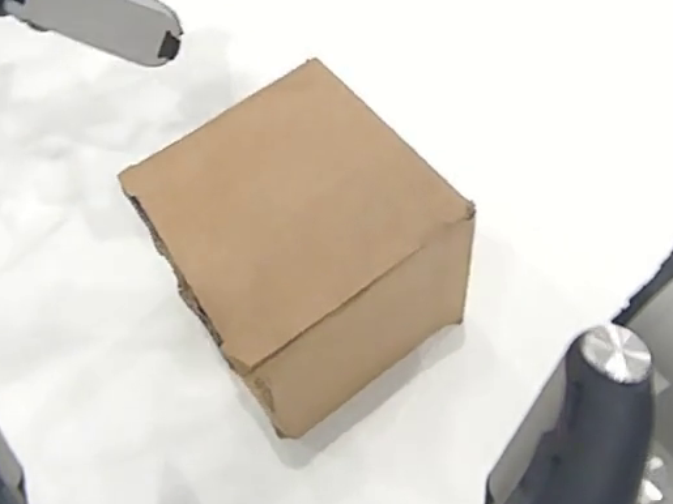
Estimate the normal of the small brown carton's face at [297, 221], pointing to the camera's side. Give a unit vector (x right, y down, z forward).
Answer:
x=-0.06, y=-0.44, z=-0.90
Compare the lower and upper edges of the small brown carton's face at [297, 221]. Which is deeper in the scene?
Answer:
Upper
